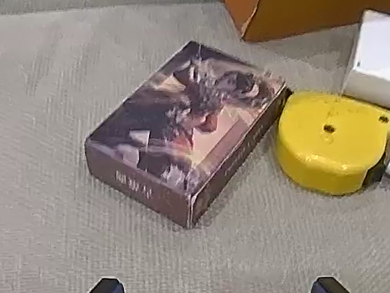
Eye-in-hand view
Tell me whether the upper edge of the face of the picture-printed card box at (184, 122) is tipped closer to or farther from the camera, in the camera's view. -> Farther
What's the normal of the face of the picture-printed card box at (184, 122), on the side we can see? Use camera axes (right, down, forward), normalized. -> (0.05, -0.66, -0.75)
